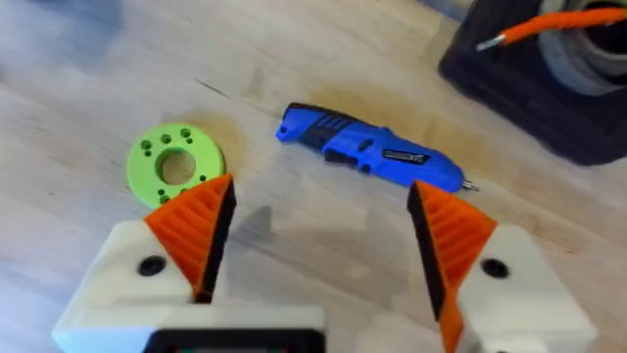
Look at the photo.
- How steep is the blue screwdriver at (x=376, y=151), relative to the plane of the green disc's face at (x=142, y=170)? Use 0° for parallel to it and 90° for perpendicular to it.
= 4 deg.
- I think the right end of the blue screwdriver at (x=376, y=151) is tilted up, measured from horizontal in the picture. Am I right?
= Nope.
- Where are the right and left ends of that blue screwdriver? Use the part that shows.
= (x=478, y=188) and (x=282, y=117)
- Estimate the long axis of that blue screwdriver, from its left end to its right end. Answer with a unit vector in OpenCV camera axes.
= (0.94, 0.34, 0.02)
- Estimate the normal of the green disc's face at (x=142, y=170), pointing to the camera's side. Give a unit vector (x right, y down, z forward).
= (0.16, -0.15, -0.98)
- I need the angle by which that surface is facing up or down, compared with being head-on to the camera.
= Up by 10 deg.
